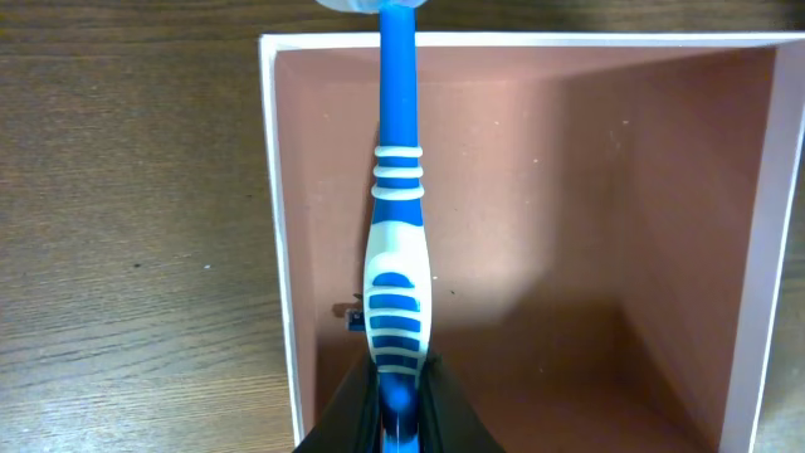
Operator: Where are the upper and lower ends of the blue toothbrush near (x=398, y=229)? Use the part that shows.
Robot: (x=400, y=6) and (x=396, y=452)
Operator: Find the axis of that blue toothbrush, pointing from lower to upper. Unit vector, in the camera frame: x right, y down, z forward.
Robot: [0.01, -1.00, -0.04]
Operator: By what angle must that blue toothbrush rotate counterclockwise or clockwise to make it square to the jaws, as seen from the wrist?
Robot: 0°.
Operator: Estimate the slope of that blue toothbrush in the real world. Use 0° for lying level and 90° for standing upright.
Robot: 8°.
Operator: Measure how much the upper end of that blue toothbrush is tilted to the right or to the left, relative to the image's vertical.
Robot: 0°.
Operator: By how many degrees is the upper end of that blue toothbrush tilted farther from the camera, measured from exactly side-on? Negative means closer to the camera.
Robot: -4
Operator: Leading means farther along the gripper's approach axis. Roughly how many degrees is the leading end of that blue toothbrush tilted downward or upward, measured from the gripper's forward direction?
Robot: 66° upward.
